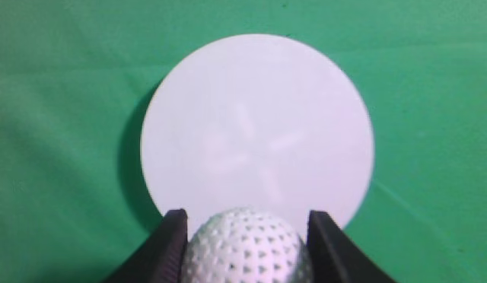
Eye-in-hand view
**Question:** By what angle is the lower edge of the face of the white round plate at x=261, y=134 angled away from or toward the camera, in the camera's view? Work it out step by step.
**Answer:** Normal (right, down, forward): x=-0.04, y=0.09, z=-1.00
Result: 4 degrees away from the camera

